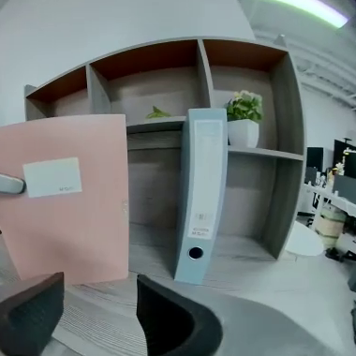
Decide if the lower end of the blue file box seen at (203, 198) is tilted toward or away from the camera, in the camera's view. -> away from the camera
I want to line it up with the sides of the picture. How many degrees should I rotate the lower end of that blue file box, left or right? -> turn it right by 8°
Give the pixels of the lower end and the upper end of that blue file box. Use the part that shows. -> (183, 282) and (206, 107)
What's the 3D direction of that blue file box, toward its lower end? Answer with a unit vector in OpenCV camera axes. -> (-0.06, 0.99, 0.12)
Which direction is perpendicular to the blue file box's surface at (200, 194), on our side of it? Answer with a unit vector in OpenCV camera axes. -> (0.01, 0.12, -0.99)
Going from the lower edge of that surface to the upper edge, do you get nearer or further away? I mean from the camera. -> nearer
